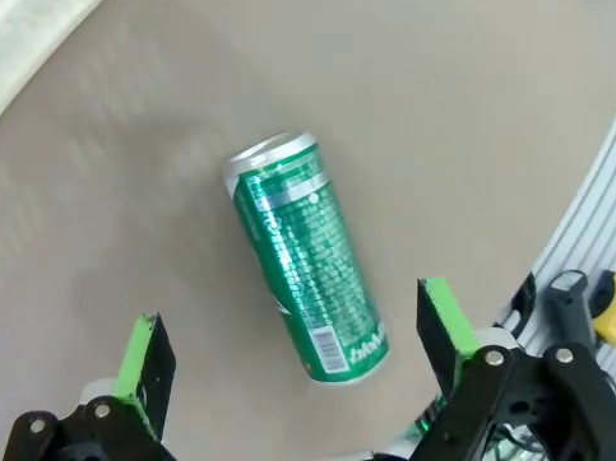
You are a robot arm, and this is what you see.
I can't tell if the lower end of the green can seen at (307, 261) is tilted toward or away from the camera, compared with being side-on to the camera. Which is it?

Away from the camera

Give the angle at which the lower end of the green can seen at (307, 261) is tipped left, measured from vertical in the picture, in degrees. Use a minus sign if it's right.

-22

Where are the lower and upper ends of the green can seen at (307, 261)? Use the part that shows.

(356, 381) and (259, 142)

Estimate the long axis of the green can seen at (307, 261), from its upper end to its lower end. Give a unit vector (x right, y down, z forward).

x=0.35, y=0.88, z=0.34

